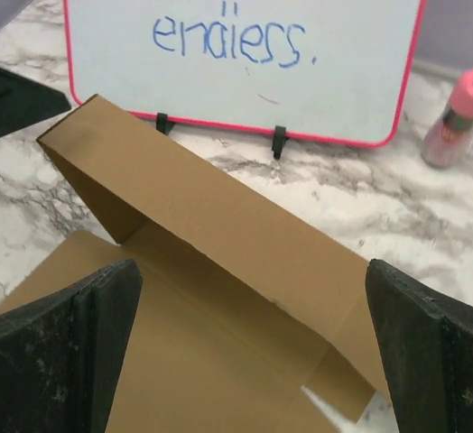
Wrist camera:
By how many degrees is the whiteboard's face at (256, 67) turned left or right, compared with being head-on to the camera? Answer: left by 11°
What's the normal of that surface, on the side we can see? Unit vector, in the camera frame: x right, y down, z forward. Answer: x=-0.24, y=0.36, z=-0.90
